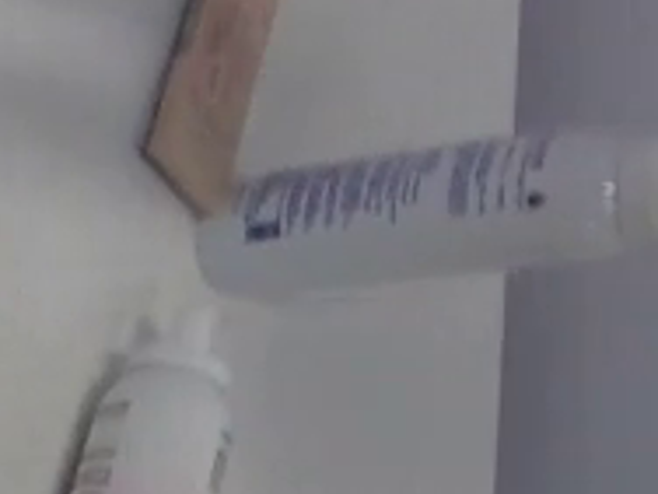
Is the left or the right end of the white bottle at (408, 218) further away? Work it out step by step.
Ends: right (656, 179); left (198, 250)
Axis, left to right (right, down, forward): x=0.90, y=-0.10, z=-0.41
Result: Left
